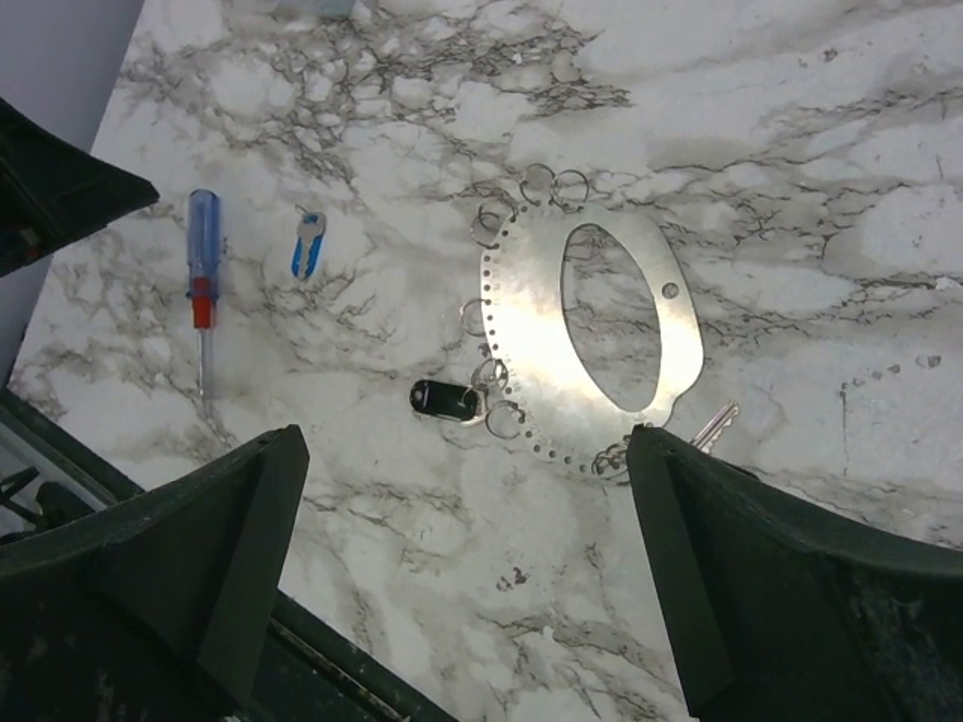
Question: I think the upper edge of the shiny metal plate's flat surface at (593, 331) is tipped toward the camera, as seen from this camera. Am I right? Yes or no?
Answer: No

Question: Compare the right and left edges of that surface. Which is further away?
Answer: Left

